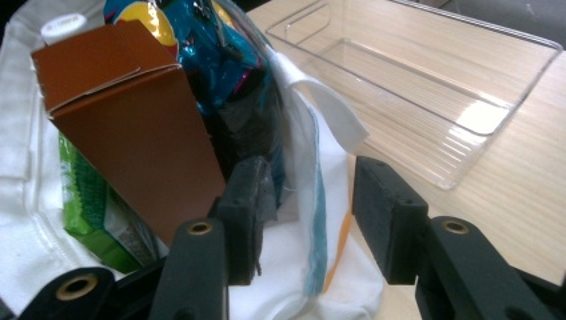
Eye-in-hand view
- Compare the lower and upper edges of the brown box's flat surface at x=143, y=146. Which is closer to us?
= Upper.
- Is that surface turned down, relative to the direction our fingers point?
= Yes.
